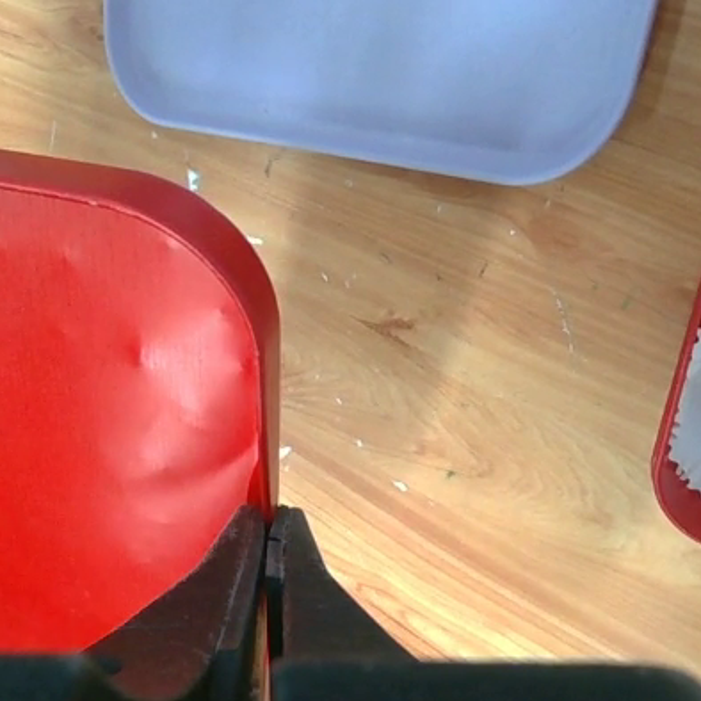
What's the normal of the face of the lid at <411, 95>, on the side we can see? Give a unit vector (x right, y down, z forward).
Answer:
x=-0.50, y=0.24, z=-0.83
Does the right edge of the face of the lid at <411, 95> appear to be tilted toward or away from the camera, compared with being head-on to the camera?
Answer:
Toward
